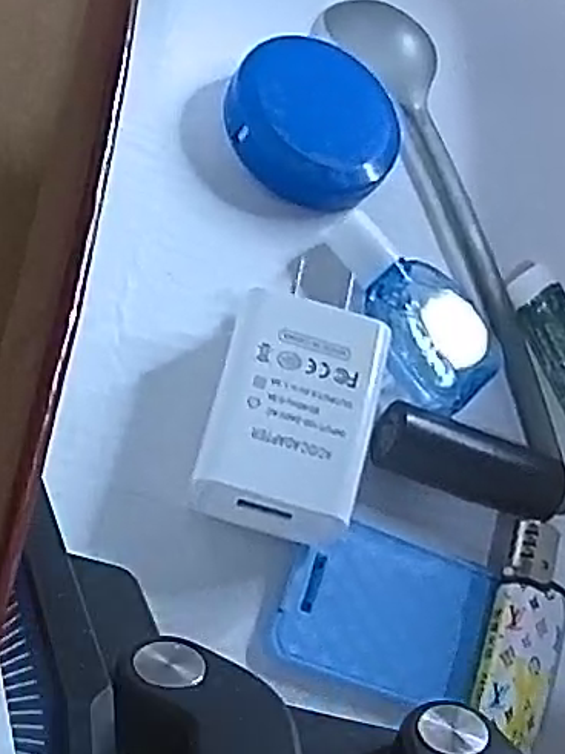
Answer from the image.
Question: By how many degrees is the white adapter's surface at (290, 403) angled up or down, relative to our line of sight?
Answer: up by 22°

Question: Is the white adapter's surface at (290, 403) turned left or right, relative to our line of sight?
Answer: right

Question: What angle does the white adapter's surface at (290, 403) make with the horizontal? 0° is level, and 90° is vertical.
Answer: 11°

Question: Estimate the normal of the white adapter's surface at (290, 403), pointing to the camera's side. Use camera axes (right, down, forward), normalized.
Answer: [0.22, -0.40, -0.89]

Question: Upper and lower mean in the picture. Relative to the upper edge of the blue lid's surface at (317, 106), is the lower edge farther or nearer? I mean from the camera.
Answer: nearer

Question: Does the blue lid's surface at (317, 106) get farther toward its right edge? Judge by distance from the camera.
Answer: yes

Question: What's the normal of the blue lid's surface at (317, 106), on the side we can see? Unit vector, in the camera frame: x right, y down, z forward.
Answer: [0.42, -0.34, -0.84]

